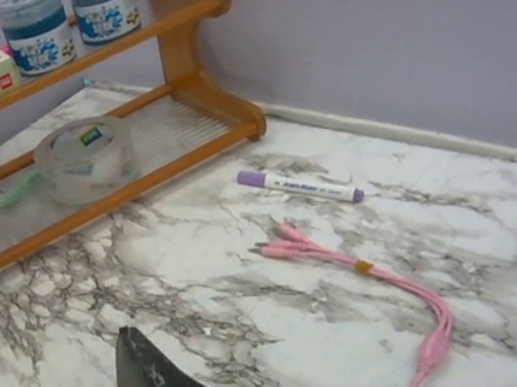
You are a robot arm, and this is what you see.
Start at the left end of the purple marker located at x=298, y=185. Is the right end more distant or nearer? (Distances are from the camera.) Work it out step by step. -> Ends: right x=364, y=195; left x=237, y=176
Axis, left to right (right, down, forward): x=0.91, y=0.18, z=-0.37
Result: nearer
